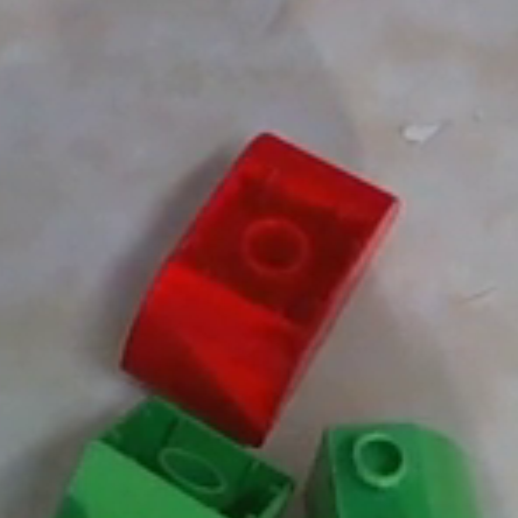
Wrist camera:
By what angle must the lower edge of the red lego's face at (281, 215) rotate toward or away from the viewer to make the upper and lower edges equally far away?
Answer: turn it 36 deg away from the viewer
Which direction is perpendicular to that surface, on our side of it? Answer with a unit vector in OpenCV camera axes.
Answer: [0.15, -0.56, -0.82]
